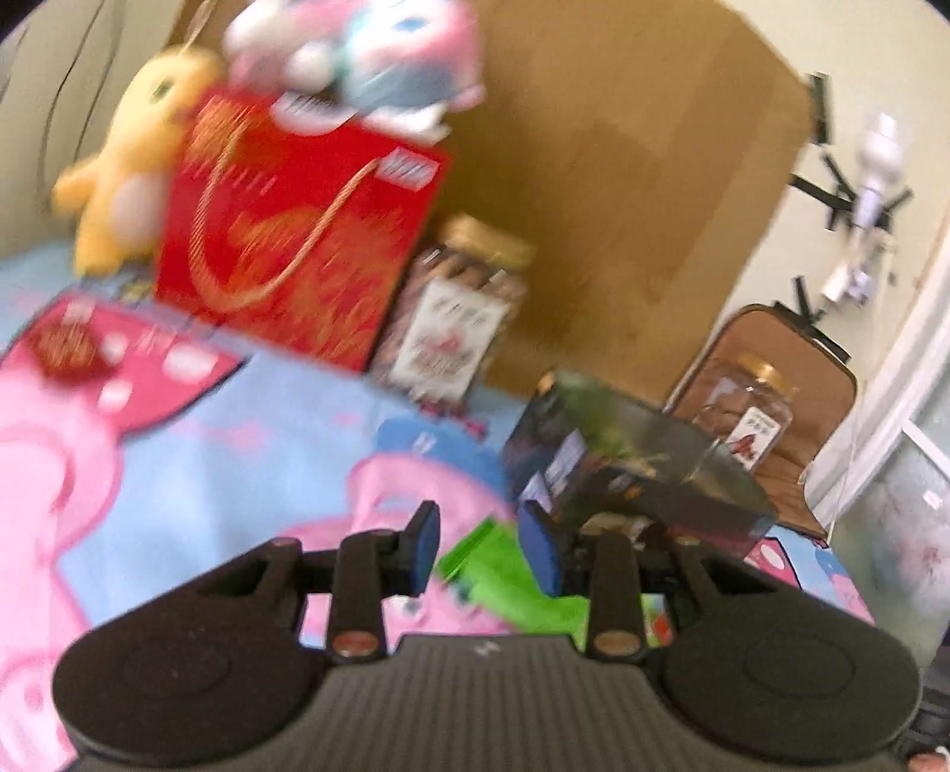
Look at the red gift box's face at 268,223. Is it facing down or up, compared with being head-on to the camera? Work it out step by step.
Normal (right, down, forward): [0.10, 0.50, -0.86]
Result: Down

